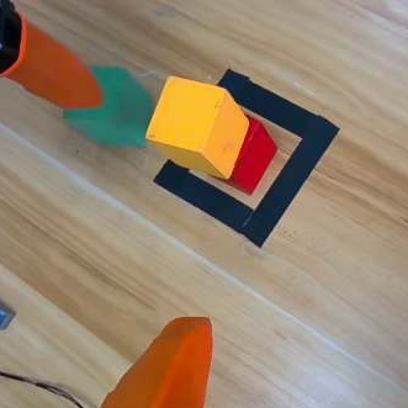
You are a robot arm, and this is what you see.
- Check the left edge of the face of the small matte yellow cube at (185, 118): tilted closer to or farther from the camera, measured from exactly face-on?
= Farther from the camera
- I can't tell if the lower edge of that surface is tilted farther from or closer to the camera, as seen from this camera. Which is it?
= Closer to the camera
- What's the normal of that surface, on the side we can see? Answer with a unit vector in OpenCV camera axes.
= (-0.41, -0.31, -0.86)
